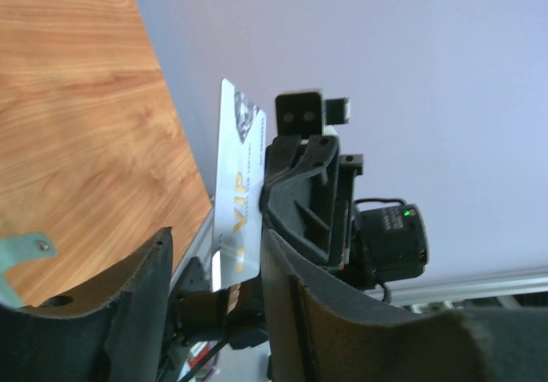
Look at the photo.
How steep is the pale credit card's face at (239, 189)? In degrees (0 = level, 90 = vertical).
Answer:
16 deg
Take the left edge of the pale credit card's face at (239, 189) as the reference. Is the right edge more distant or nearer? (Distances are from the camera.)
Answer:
More distant
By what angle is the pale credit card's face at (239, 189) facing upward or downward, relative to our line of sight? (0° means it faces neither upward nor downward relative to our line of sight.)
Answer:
Down by 2 deg
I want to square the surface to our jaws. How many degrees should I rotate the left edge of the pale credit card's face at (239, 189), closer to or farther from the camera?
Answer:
Turn it farther from the camera by 61 deg
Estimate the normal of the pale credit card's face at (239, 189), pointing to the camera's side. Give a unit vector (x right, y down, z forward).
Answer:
(0.94, 0.02, -0.33)
